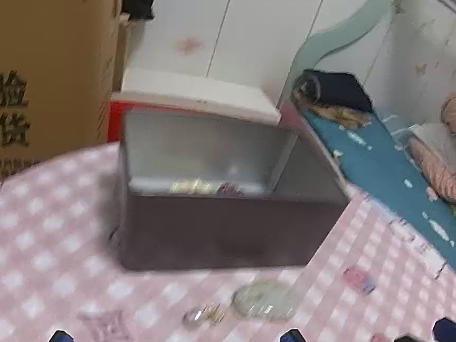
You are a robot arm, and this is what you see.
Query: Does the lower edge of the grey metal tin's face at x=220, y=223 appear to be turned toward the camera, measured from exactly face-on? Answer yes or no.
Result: no
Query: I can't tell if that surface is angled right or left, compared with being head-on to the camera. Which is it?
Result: right
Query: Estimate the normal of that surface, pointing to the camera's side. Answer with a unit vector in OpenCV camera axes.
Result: (0.26, 0.61, -0.75)
